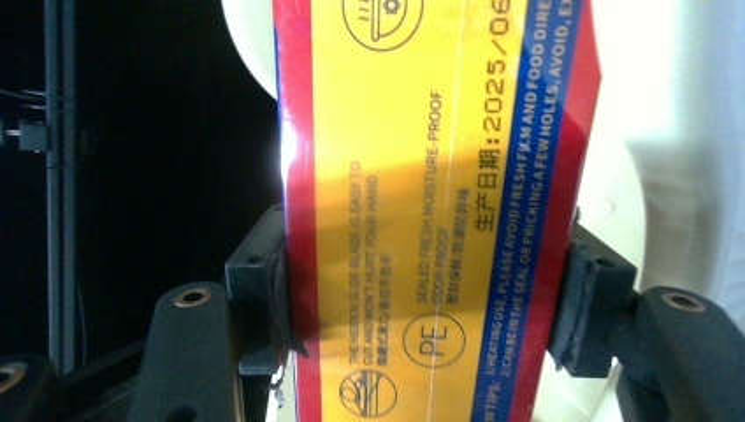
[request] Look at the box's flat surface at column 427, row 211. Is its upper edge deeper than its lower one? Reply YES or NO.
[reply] NO
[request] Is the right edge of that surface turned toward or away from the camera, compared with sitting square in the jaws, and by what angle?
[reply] 3° toward the camera
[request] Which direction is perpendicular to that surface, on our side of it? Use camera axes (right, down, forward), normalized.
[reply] [-0.05, 0.29, -0.95]
